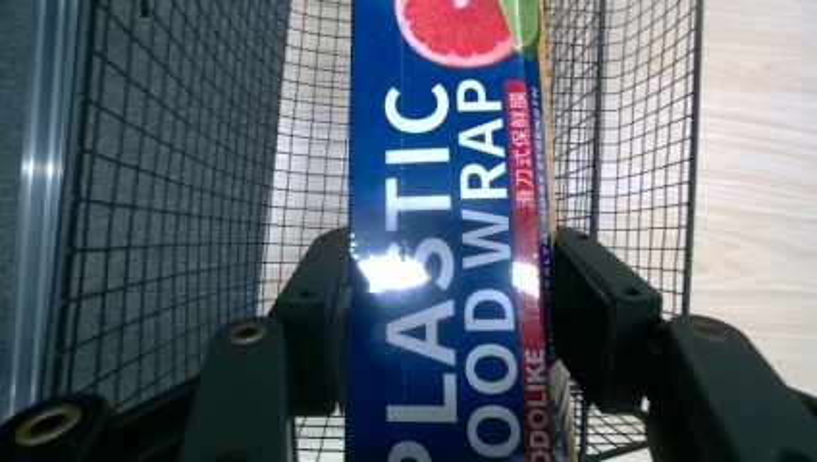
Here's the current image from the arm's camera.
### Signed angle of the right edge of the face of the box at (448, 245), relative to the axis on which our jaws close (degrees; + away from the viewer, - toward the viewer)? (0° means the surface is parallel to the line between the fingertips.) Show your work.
Normal (right, down, forward): x=-0.08, y=-0.17, z=-0.98
Line between the fingertips: x=1.00, y=0.00, z=0.00
Result: -5

